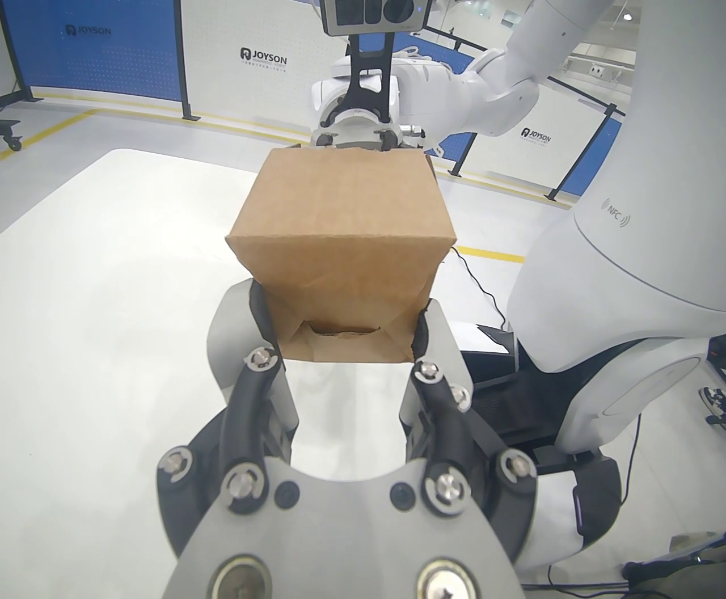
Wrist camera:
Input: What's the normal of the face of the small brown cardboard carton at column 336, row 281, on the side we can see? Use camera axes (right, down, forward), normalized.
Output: (-0.01, 0.77, -0.64)
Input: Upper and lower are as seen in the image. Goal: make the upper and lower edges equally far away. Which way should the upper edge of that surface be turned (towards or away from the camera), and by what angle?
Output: turn it away from the camera by 47 degrees
